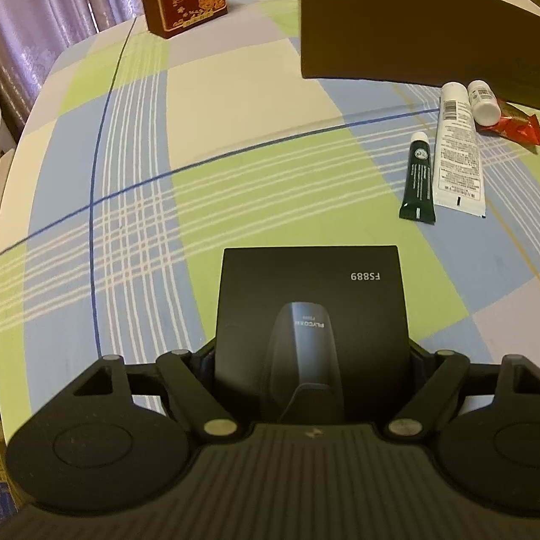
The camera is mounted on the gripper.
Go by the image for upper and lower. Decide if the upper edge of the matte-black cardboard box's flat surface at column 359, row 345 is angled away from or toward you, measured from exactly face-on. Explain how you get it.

Normal (right, down, forward): [-0.07, -0.38, -0.92]
Result: away

